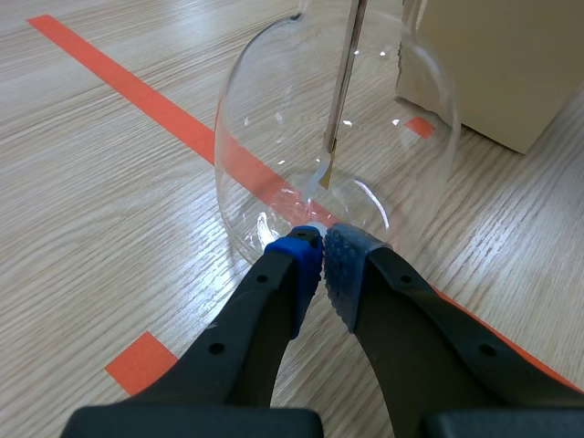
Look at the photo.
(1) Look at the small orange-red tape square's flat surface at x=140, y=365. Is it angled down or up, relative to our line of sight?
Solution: Up
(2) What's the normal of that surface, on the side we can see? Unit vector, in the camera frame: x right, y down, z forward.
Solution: x=0.03, y=-0.62, z=-0.78
